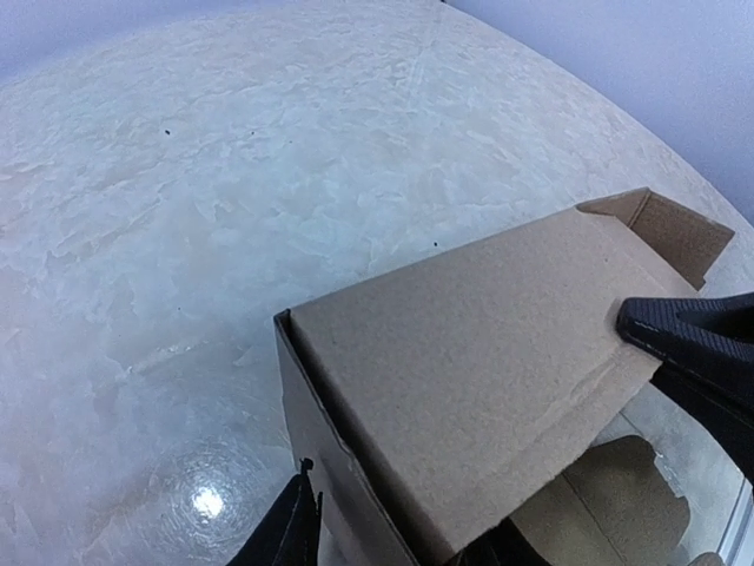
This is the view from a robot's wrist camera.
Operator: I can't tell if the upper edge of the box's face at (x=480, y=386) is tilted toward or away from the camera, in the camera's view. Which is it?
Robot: Away
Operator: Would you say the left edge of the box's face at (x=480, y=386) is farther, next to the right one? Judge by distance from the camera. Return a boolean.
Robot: False
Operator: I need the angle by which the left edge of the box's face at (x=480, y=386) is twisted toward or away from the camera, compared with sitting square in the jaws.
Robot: Toward by 7 deg
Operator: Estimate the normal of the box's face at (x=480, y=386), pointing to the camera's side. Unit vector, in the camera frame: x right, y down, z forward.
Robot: (0.11, -0.69, -0.71)
